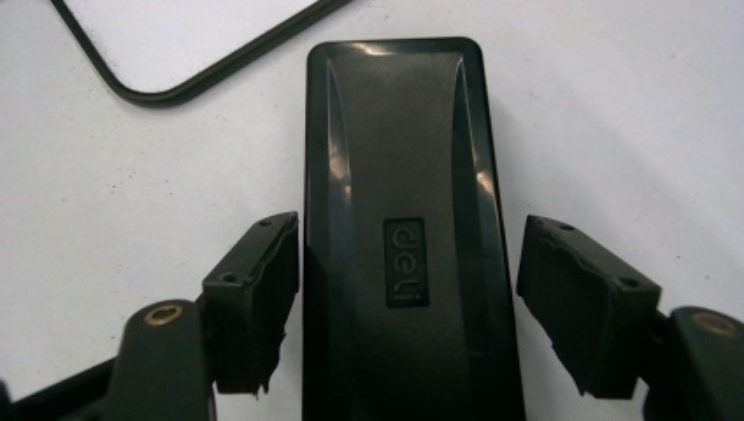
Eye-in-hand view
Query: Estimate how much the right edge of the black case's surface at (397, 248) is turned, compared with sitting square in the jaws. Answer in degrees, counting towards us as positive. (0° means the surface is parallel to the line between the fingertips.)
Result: 1
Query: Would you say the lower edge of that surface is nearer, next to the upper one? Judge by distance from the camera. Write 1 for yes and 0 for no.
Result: 1
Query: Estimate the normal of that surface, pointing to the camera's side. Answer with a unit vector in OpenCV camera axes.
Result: [-0.01, -0.24, -0.97]
